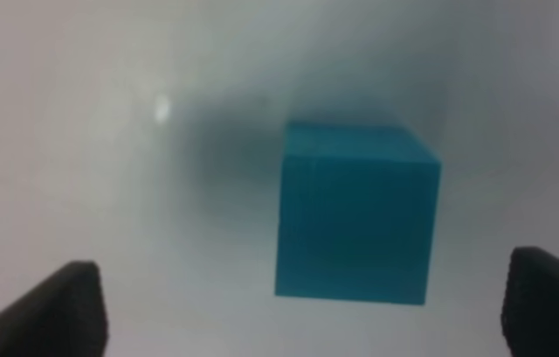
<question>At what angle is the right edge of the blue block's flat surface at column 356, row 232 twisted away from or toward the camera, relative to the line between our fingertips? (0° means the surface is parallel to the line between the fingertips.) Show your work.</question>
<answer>Normal (right, down, forward): x=0.03, y=0.22, z=-0.97
Line between the fingertips: x=1.00, y=0.00, z=0.03
Result: 0°</answer>
